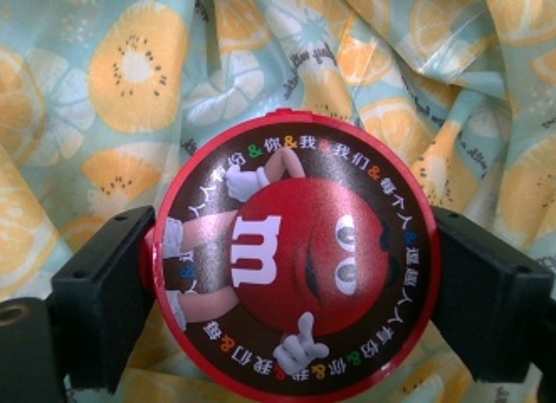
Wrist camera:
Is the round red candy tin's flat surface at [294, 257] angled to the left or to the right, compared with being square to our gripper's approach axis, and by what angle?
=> 1° right
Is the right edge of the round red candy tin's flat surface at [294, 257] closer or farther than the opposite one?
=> farther
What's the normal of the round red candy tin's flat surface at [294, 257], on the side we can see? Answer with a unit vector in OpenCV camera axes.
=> x=0.10, y=-0.02, z=-0.99
